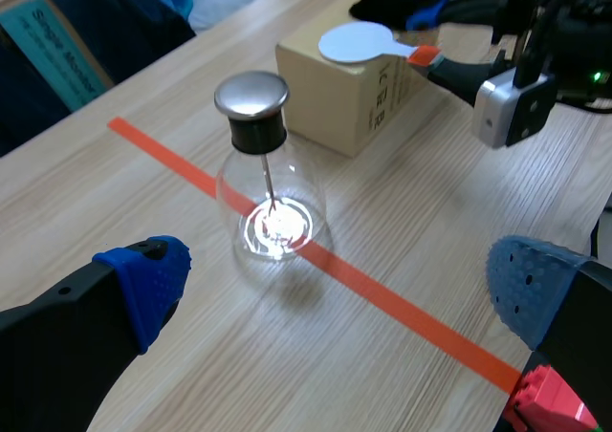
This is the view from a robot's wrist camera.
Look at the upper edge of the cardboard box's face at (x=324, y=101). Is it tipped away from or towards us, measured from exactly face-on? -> Towards.
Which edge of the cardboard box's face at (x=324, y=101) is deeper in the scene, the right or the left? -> Left.
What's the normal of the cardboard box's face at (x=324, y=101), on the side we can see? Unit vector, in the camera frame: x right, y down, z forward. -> (-0.61, 0.66, -0.45)
